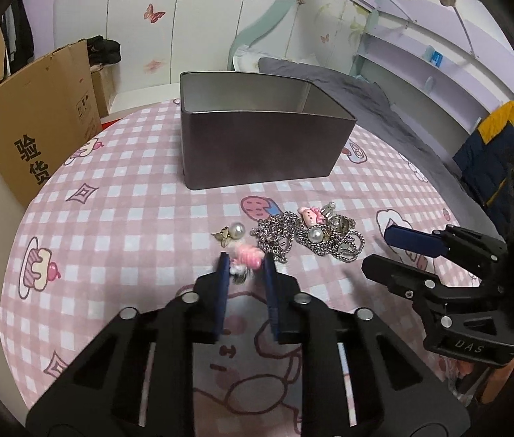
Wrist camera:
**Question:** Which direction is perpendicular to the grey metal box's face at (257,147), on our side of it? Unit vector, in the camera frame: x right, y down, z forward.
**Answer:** (0.30, 0.81, -0.50)

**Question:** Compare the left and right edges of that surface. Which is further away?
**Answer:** Right

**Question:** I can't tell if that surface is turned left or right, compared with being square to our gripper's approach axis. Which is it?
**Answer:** Right

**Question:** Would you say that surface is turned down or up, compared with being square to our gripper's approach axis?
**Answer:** Down

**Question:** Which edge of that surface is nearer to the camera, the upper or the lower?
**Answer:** Upper

